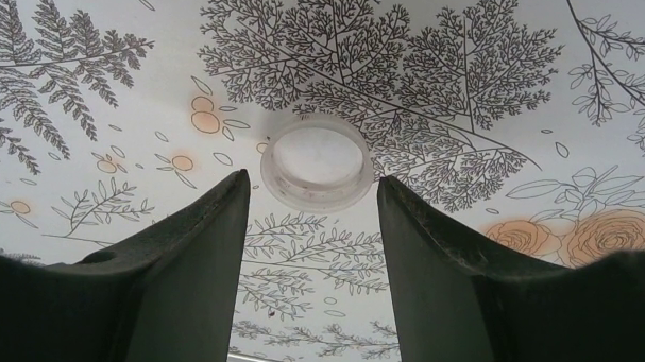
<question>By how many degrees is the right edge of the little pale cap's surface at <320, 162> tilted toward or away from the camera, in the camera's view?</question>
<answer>3° toward the camera</answer>
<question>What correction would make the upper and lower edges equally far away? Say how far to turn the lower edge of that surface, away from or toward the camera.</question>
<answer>turn it 38° toward the camera</answer>
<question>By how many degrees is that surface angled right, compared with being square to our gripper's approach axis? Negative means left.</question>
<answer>-3</answer>
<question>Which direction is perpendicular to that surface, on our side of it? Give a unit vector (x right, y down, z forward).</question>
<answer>x=-0.04, y=0.64, z=-0.77</answer>
